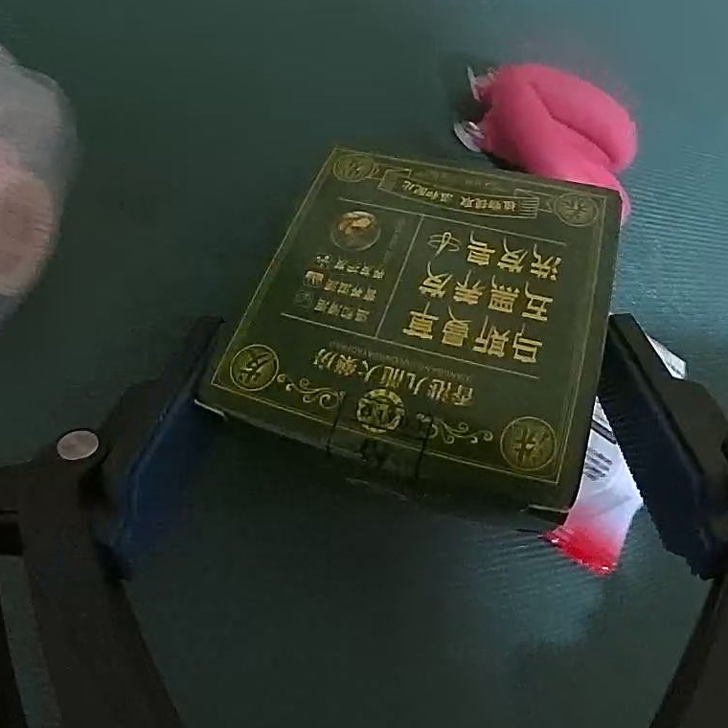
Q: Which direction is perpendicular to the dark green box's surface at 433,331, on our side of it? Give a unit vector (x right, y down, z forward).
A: [-0.03, -0.43, -0.90]
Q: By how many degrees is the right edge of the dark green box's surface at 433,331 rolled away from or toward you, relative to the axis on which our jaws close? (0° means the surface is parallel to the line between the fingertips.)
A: away from me by 2°
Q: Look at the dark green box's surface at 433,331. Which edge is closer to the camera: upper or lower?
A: the lower edge
